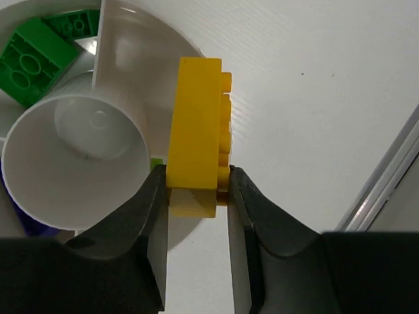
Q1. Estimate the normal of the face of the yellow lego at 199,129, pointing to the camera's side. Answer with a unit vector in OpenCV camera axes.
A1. (0.03, -0.38, -0.92)

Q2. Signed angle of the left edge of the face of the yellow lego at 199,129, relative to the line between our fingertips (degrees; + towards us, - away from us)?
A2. 1

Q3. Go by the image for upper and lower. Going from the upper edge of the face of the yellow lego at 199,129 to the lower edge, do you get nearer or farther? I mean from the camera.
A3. nearer

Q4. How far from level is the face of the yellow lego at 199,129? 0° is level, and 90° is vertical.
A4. 42°

